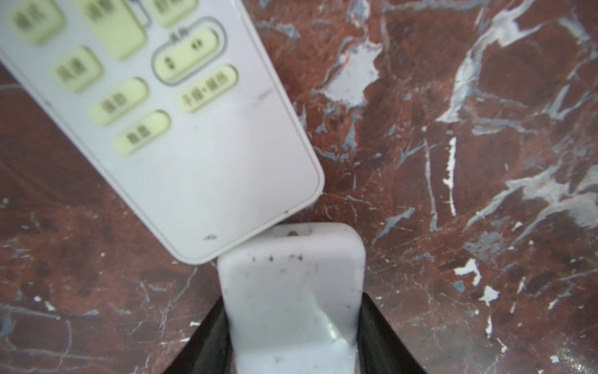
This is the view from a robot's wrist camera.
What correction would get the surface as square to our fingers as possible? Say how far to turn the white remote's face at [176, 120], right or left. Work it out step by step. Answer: Normal (right, down, forward): x=0.07, y=0.34, z=-0.94
Fingers: x=-0.02, y=-0.45, z=0.89
Result: Turn it left by 3 degrees.
